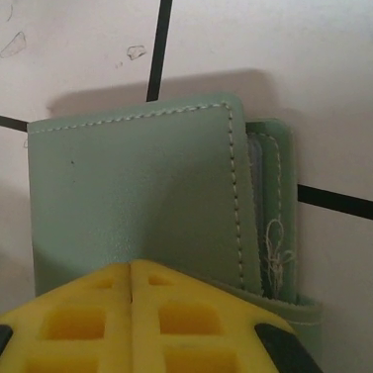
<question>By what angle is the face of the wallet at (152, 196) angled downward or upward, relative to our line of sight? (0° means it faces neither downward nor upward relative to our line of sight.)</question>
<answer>downward by 8°</answer>
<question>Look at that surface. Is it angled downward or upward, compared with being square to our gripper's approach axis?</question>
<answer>upward</answer>
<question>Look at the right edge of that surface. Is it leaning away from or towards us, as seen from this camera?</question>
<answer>towards us</answer>
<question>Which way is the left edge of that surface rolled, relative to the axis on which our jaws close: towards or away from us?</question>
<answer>away from us</answer>
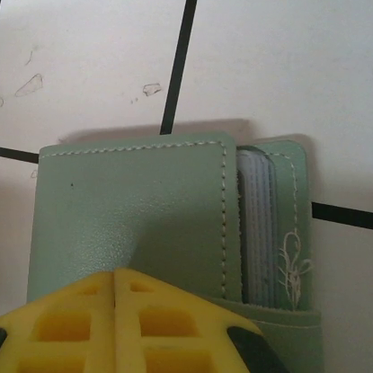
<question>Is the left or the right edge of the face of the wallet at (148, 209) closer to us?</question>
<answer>the right edge</answer>
